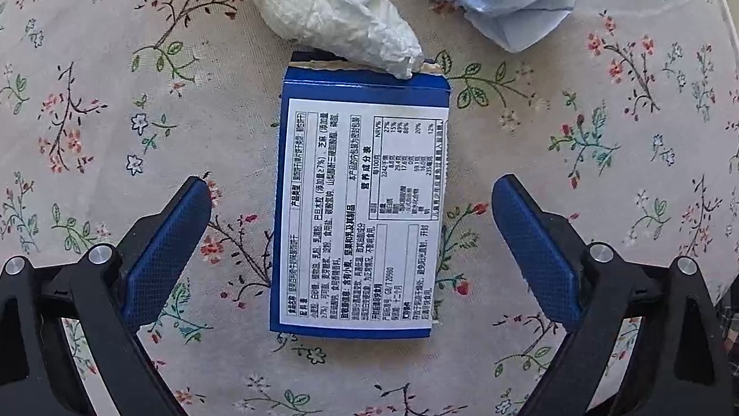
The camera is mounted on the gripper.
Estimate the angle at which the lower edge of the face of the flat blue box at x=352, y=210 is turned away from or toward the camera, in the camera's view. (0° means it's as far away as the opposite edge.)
9 degrees away from the camera

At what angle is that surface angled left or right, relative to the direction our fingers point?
1 degree right

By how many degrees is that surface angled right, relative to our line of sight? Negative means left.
2

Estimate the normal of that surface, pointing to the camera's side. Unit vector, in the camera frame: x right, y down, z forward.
[0.08, 0.15, -0.99]

